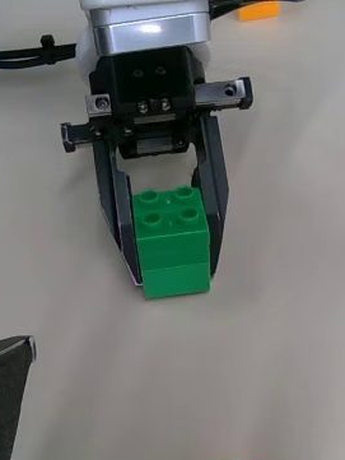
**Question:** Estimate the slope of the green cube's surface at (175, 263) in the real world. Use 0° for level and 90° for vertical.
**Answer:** 83°.

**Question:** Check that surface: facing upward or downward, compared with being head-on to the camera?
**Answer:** Down.

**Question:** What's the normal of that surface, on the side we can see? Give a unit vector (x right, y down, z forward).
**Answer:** (0.05, 0.62, -0.79)

